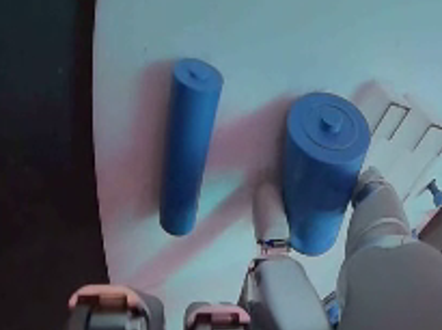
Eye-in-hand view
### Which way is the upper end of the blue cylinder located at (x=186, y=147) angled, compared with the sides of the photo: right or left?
right

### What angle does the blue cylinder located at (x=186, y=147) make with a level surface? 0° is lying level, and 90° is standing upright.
0 degrees

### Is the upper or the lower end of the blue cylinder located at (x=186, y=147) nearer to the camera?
upper

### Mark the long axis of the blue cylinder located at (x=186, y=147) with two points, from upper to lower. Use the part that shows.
(x=202, y=61) and (x=174, y=234)

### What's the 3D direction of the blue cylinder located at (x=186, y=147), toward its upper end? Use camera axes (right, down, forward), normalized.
[0.22, -0.75, -0.62]

